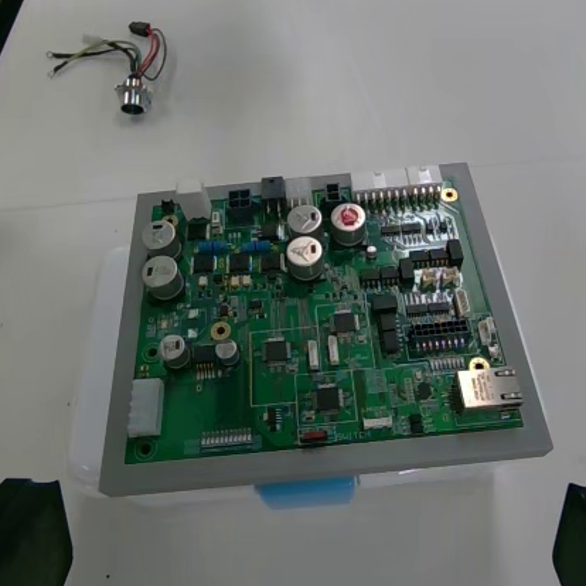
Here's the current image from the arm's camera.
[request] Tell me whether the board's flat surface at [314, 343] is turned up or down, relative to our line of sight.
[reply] Up
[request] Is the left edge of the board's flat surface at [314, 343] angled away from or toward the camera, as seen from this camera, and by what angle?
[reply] 4 degrees away from the camera
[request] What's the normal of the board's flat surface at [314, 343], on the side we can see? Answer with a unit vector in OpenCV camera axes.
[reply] (-0.10, -0.46, -0.88)
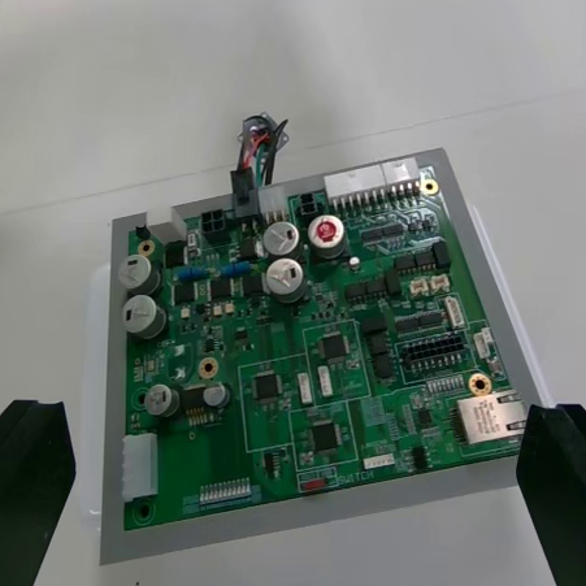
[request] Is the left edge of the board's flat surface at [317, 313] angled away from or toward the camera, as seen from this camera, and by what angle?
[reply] 7 degrees away from the camera
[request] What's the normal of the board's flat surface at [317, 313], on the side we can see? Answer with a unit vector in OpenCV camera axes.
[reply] (-0.17, -0.29, -0.94)
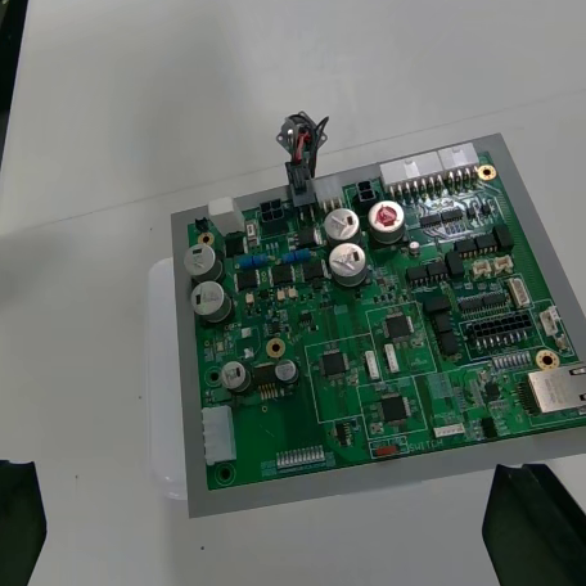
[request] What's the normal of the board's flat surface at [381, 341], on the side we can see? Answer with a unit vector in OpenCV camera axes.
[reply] (-0.19, -0.31, -0.93)
